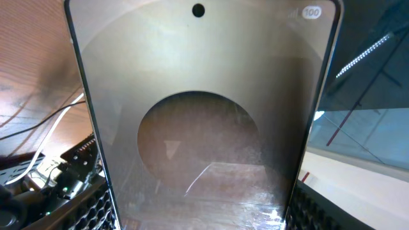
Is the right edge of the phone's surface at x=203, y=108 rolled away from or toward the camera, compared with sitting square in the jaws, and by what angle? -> Toward the camera by 2°.
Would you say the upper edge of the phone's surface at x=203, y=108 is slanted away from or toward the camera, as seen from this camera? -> Toward the camera.
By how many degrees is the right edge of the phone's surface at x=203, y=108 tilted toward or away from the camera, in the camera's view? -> Toward the camera by 3°.
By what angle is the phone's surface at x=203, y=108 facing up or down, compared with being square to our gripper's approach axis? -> Up by 2°.
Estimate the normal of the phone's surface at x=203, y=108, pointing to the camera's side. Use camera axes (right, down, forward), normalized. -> x=-0.04, y=0.40, z=-0.91
